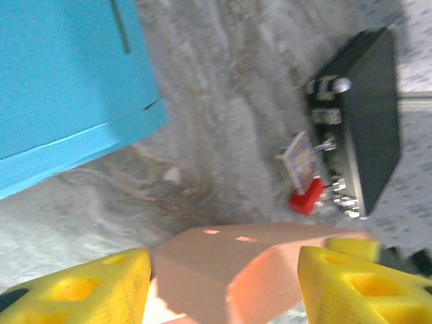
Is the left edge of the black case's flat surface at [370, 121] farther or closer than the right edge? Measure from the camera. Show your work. Normal (right, down, forward): x=0.63, y=0.17, z=-0.76
Result: Closer
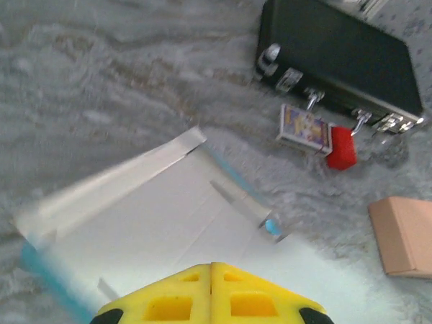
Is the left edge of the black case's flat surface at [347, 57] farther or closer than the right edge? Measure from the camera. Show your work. Normal (right, down, forward): x=0.35, y=-0.42, z=-0.84
Result: Closer
